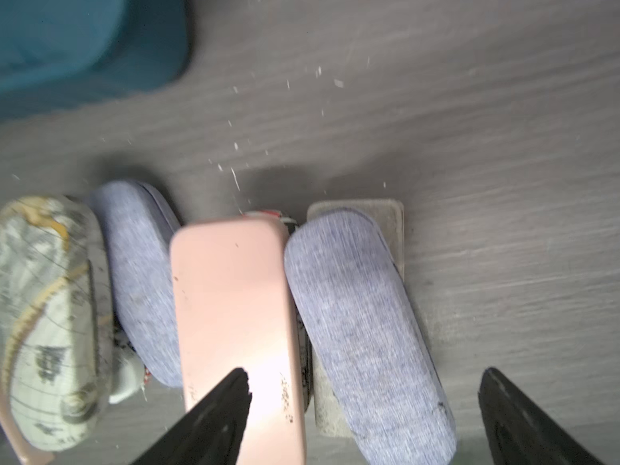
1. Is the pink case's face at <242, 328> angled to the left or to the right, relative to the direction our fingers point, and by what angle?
To the left by 3 degrees
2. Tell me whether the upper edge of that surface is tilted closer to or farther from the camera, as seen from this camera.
Closer to the camera
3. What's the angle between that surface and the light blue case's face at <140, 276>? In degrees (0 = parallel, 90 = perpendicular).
4 degrees
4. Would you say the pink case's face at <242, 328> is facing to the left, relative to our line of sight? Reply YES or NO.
YES
